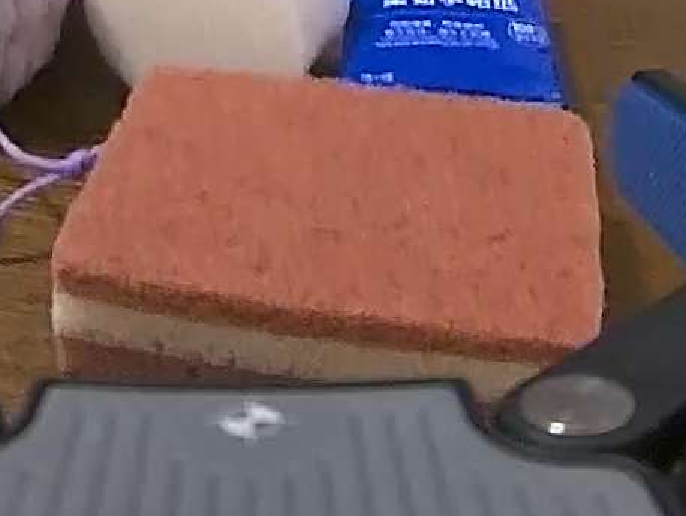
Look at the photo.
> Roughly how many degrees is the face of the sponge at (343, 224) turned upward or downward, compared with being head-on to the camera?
up by 46 deg
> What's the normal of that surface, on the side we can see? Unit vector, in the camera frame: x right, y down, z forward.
x=0.07, y=-0.69, z=-0.72
